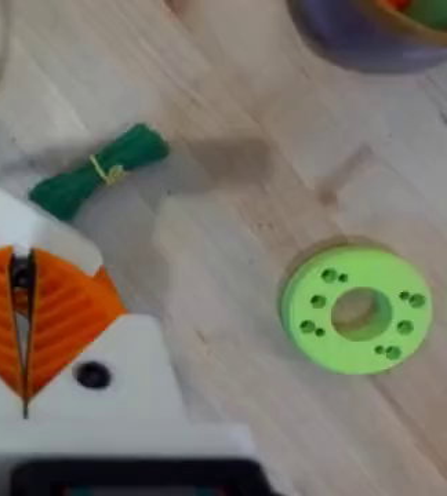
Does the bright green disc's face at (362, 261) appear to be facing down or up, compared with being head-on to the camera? Down.
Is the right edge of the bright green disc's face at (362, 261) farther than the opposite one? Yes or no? Yes.
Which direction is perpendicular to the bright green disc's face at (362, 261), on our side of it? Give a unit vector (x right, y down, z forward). (0.24, 0.17, -0.96)
